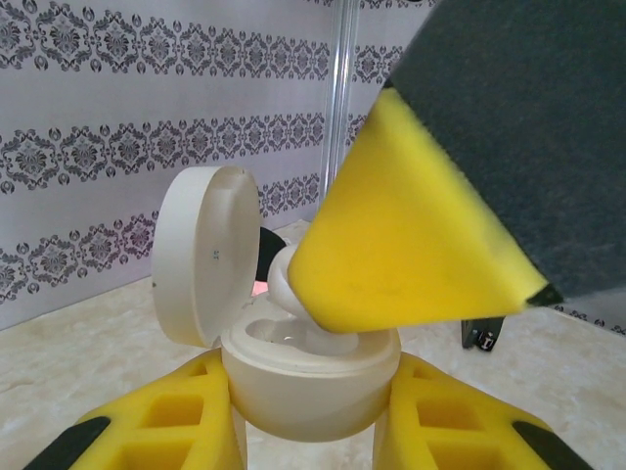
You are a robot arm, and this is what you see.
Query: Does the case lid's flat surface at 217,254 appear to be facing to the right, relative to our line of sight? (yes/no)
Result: yes
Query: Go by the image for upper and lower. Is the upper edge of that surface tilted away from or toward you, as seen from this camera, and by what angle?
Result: 5 degrees toward
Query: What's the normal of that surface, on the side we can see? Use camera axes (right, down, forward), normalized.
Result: (1.00, 0.02, -0.07)
